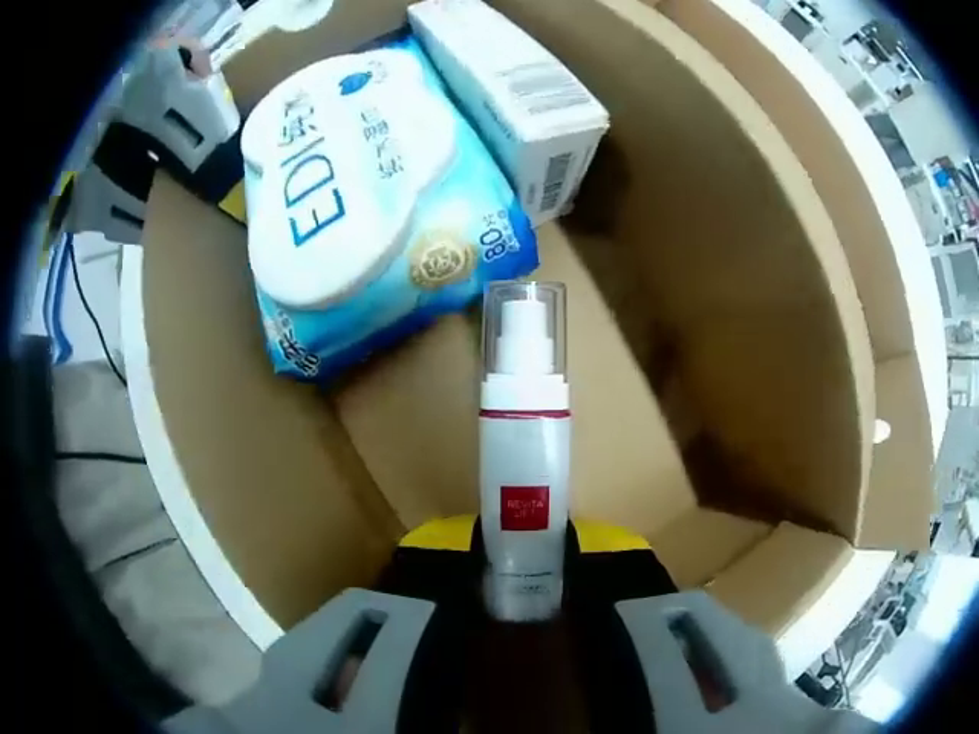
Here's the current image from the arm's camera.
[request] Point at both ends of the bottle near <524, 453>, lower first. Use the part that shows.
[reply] <525, 621> and <522, 282>
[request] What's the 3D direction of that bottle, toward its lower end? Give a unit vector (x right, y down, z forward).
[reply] (0.01, 1.00, -0.09)
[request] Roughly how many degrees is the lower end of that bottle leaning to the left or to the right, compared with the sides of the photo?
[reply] 1 degree right
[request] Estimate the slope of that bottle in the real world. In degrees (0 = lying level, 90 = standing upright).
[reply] 7 degrees
